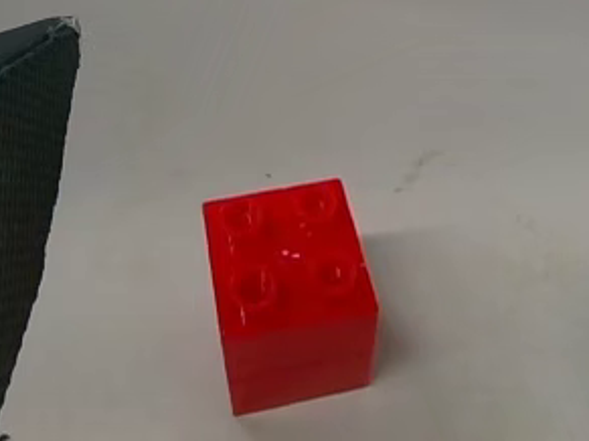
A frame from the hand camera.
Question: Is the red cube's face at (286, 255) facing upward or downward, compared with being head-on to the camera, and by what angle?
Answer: Upward by 25 degrees

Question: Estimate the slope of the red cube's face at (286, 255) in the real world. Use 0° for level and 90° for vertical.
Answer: 4 degrees

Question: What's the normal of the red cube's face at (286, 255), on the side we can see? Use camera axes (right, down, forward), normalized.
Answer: x=-0.02, y=-0.46, z=-0.89

